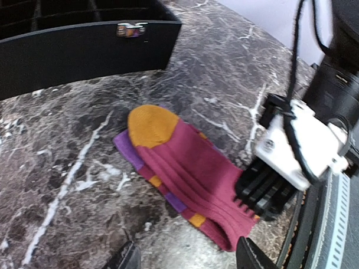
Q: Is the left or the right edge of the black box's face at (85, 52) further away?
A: right
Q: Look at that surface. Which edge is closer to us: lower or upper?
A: upper
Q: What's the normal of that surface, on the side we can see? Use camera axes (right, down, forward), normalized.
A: x=0.43, y=0.82, z=-0.37
